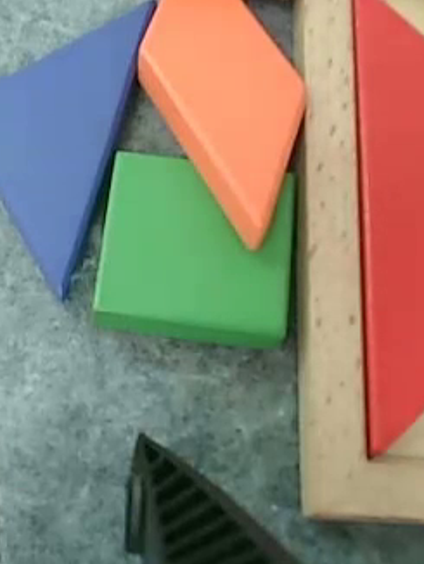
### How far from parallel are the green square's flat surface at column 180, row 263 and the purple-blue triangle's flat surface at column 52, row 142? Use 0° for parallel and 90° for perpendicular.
4 degrees

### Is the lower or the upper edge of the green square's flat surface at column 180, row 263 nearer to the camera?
the lower edge

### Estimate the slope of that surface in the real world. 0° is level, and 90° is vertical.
4 degrees

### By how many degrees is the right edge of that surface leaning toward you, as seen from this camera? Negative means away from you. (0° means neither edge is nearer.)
-9

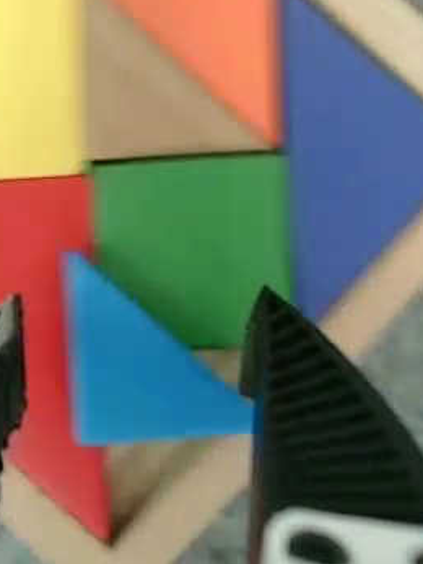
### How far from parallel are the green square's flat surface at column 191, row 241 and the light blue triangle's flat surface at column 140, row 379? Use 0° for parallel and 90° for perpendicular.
2 degrees

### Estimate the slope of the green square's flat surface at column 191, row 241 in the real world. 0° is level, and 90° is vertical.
3 degrees

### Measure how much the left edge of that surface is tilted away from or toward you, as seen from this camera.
7 degrees toward me

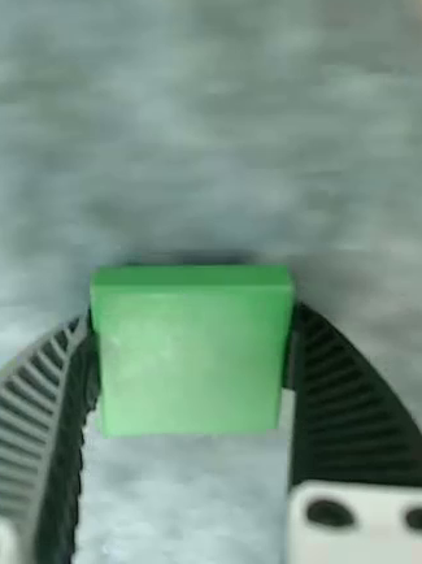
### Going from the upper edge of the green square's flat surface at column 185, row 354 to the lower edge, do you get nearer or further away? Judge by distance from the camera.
further away

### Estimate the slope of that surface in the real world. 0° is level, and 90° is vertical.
3 degrees

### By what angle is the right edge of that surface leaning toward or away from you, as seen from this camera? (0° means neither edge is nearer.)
2 degrees away from me

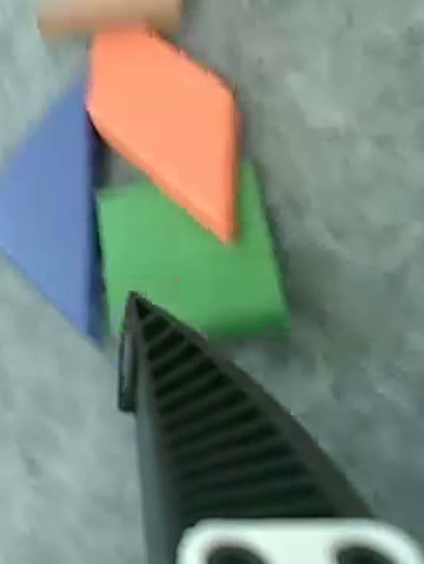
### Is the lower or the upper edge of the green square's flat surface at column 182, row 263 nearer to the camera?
the lower edge

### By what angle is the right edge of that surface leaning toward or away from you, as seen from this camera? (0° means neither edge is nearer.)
8 degrees toward me

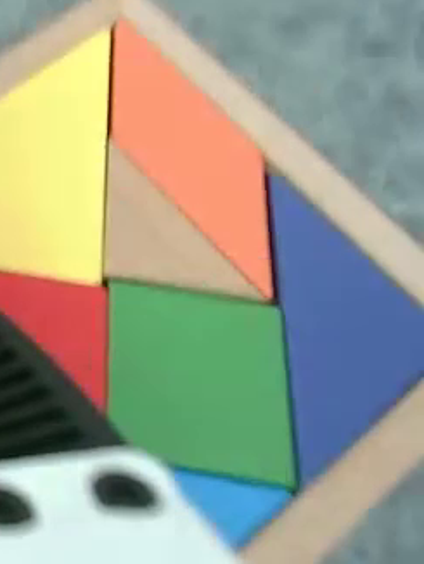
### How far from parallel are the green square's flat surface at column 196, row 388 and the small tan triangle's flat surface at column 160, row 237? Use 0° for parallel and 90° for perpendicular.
2 degrees

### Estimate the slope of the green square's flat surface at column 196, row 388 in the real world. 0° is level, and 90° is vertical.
2 degrees

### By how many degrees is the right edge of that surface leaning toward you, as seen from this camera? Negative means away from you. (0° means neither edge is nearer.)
-22

